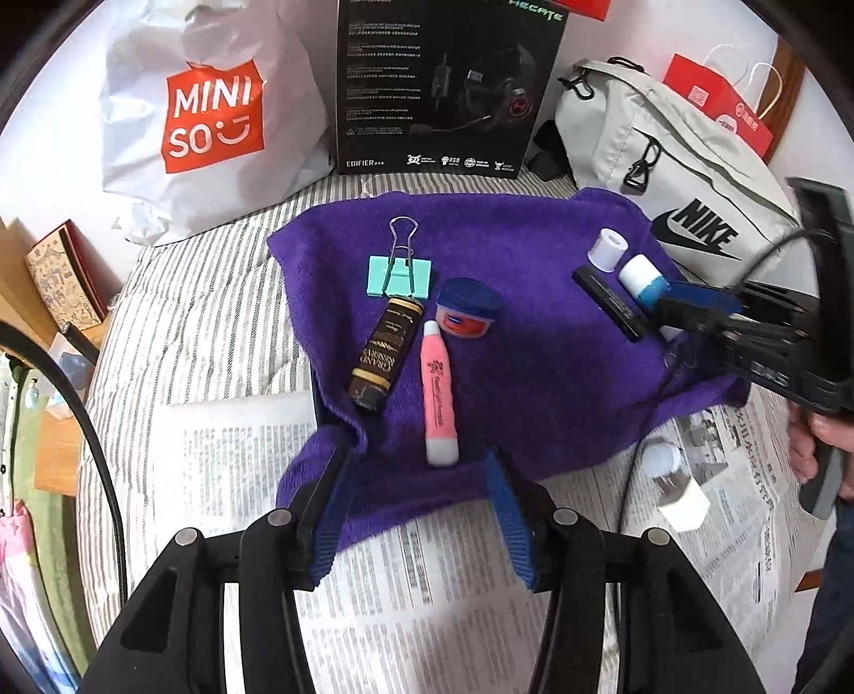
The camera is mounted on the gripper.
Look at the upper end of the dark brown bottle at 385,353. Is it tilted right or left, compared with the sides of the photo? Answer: Right.
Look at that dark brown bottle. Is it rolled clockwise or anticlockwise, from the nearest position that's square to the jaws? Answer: Clockwise.
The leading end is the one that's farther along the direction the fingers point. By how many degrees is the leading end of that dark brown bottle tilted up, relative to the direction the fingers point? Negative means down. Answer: 45
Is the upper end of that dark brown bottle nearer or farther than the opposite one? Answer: Farther.
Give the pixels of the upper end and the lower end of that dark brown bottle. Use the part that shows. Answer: 410,298 and 360,408
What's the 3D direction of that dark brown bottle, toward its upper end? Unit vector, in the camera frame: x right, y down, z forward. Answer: (0.30, -0.79, 0.54)
